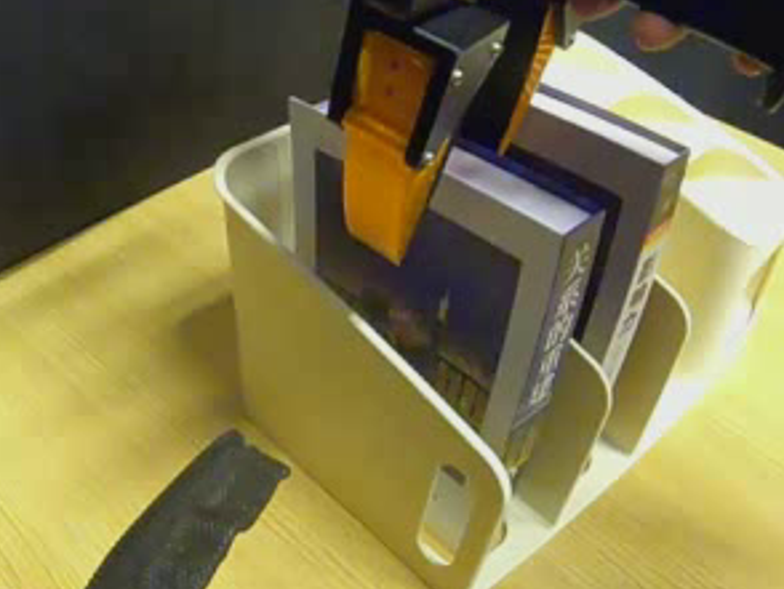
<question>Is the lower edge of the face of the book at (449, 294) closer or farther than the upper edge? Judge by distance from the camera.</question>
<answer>farther</answer>
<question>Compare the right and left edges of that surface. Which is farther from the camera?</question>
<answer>left</answer>
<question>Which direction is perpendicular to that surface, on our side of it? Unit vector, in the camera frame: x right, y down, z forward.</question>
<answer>[-0.70, 0.39, -0.60]</answer>
